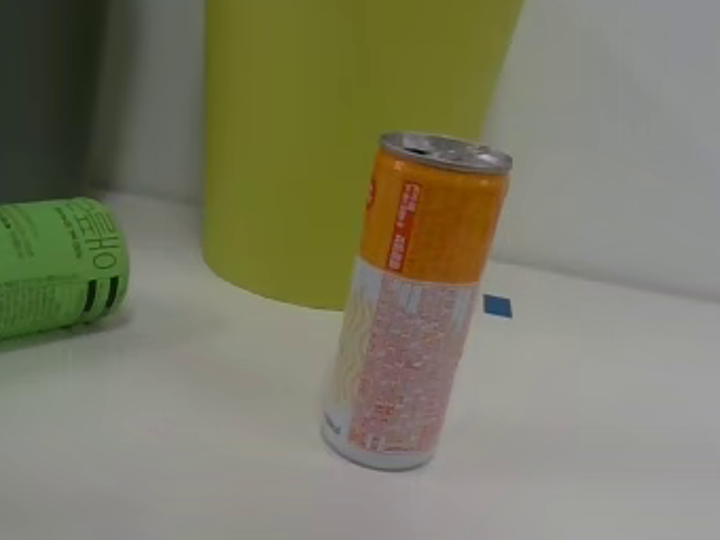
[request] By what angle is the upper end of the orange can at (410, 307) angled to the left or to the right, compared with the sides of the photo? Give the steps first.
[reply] Ends: upper (452, 138); lower (370, 466)
Result: right by 14 degrees
